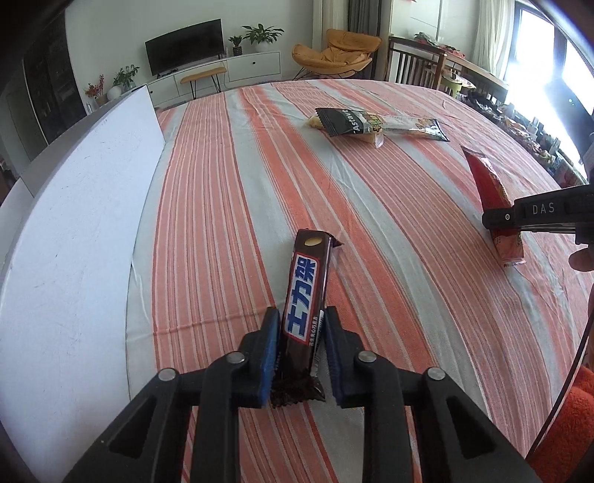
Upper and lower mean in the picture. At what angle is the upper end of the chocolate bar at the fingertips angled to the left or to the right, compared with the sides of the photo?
to the right by 7 deg

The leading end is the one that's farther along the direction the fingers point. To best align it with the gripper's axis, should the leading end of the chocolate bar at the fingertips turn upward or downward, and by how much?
turn it downward by 46 deg

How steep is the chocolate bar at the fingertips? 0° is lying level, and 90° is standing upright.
5 deg

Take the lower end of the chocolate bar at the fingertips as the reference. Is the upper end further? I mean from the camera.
yes

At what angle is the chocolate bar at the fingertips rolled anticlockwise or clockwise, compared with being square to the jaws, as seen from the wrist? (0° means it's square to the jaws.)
clockwise by 9 deg

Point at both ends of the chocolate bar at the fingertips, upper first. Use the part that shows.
column 312, row 230 and column 291, row 409

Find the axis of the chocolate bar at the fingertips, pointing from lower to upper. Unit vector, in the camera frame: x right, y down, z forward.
[0.12, -0.84, 0.52]

